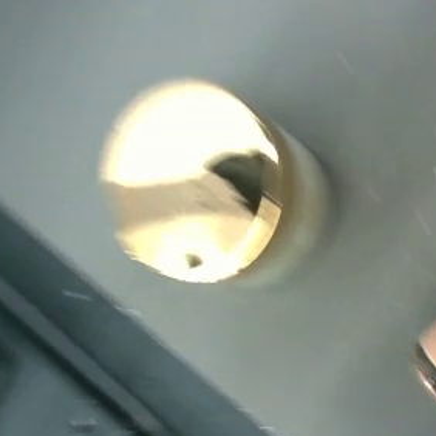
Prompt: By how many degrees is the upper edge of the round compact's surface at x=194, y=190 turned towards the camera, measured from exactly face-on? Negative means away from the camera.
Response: -12

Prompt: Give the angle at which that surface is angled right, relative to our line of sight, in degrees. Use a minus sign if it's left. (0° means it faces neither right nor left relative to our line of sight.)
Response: -29

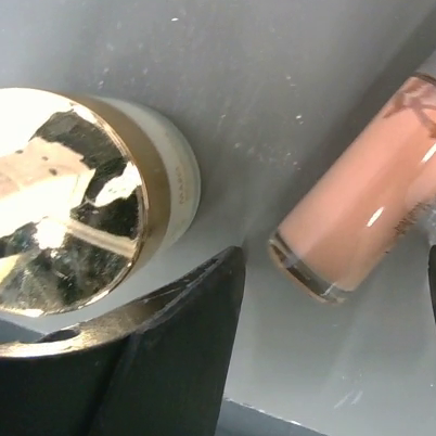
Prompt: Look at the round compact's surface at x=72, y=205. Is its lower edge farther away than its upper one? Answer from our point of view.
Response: yes

